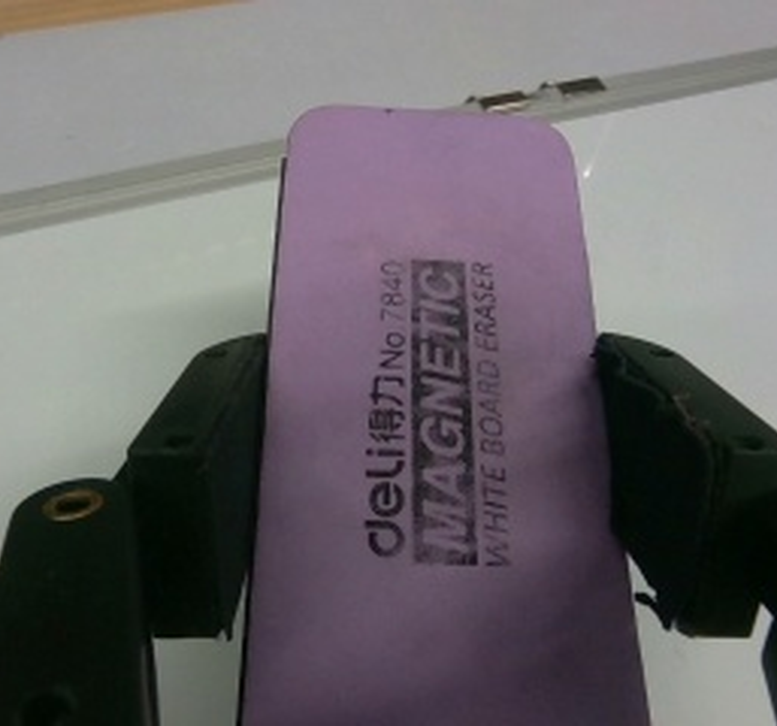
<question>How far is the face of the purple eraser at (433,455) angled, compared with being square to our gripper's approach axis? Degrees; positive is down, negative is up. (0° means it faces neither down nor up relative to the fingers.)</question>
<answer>-40</answer>
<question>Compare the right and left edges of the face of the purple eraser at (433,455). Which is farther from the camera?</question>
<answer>right</answer>
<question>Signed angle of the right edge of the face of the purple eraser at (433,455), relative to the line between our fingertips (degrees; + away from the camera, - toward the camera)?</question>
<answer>5</answer>
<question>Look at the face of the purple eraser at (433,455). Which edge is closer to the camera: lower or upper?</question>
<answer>lower</answer>
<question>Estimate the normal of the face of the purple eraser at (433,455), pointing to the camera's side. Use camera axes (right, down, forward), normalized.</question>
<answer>(0.11, -0.36, -0.93)</answer>
